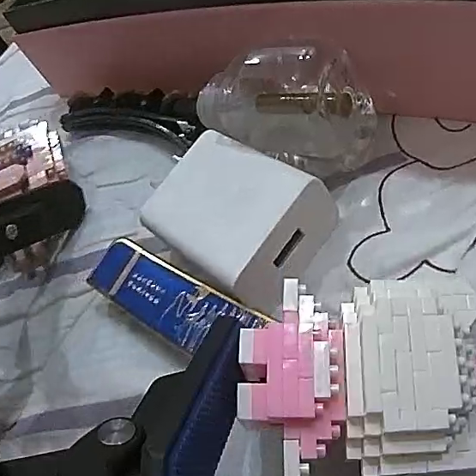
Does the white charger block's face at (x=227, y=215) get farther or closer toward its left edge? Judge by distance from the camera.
farther
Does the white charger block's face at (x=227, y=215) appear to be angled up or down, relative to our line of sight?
up
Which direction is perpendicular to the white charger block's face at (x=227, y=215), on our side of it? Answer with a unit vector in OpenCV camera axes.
[-0.46, -0.47, -0.75]
